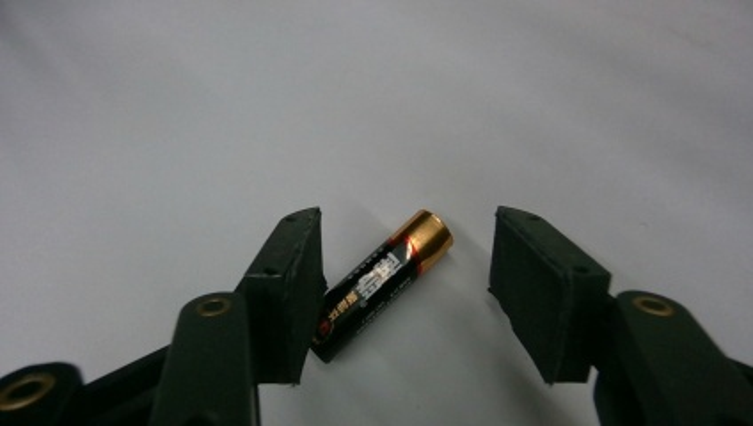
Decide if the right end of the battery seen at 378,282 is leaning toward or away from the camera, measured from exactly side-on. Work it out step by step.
Ends: right 443,222; left 310,345
Axis, left to right (right, down, forward): (0.73, -0.63, 0.28)
Result: away from the camera
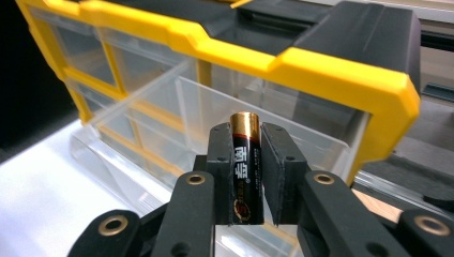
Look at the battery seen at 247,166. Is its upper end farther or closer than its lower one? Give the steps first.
Ends: upper 245,112; lower 250,224
Axis, lower to upper (right, down, forward): (-0.01, -0.93, 0.37)
Result: farther
